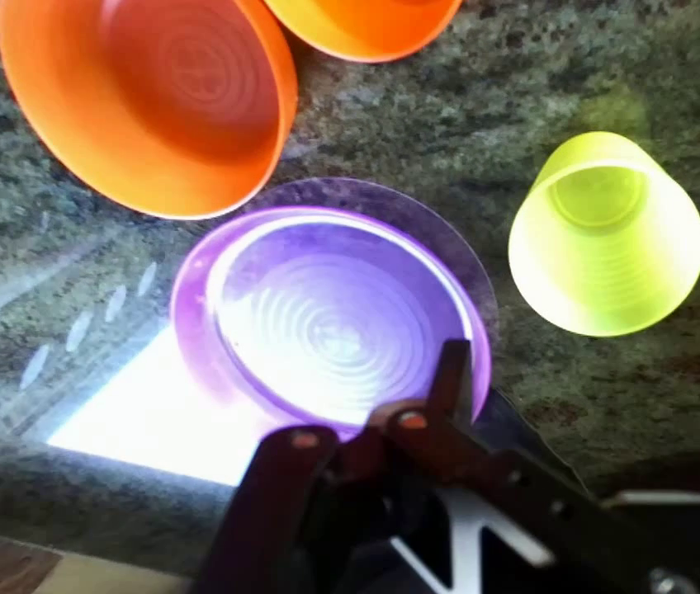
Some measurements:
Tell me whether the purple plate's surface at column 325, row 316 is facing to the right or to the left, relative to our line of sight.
to the left
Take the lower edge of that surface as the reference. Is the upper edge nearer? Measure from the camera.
yes
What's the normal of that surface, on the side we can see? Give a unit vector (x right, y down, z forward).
x=-0.33, y=0.50, z=-0.80
